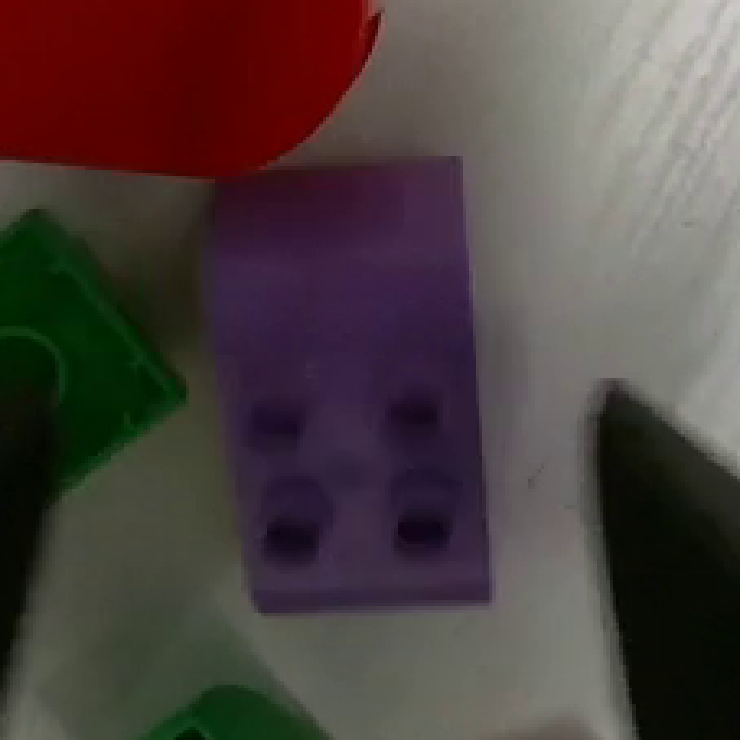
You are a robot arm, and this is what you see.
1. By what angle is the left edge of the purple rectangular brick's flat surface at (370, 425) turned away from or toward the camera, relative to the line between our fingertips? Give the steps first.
Normal (right, down, forward): (-0.01, 0.39, -0.92)
Line between the fingertips: (1.00, 0.01, 0.00)
Result: 0°
